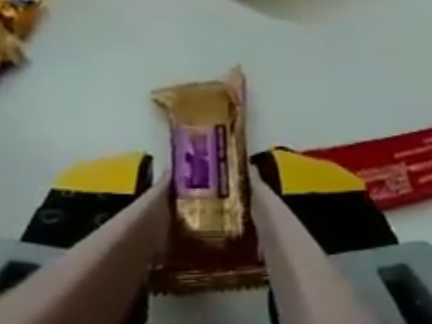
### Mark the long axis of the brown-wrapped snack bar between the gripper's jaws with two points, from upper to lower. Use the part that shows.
206,70 and 215,292

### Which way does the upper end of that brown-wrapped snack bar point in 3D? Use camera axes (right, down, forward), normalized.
x=-0.04, y=-0.84, z=0.54

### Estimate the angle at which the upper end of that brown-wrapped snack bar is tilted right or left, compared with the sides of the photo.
2° left

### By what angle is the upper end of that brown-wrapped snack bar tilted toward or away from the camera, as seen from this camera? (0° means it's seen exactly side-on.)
33° away from the camera

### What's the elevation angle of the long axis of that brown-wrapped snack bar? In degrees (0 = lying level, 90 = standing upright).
13°

